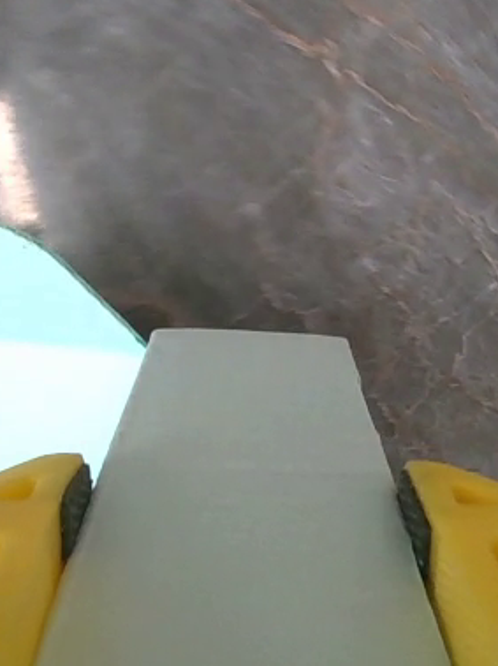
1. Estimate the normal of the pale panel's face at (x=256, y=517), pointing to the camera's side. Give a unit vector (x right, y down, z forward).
[0.09, -0.94, -0.33]
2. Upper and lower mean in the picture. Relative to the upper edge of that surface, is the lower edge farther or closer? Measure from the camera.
Closer
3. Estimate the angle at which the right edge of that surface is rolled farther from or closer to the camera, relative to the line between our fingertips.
Farther by 5°
